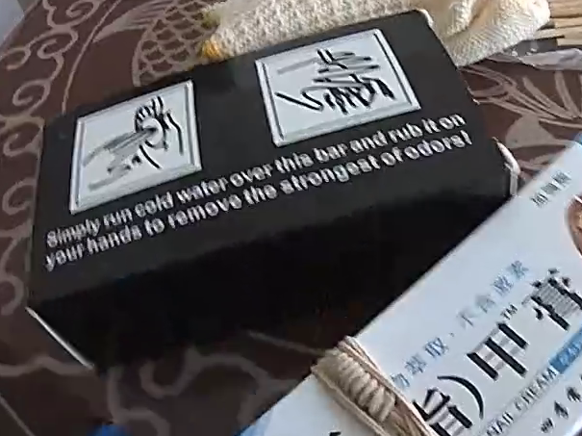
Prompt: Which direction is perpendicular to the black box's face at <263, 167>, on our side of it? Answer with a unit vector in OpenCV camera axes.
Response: [-0.19, -0.55, -0.81]

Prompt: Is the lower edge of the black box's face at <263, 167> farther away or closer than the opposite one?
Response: Closer

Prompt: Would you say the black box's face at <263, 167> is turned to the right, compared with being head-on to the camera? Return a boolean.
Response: False

